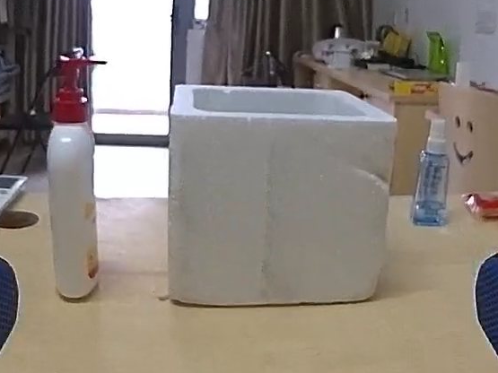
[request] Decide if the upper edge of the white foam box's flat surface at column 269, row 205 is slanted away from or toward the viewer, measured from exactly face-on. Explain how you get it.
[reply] Normal (right, down, forward): [0.11, 0.31, -0.94]
Result: toward
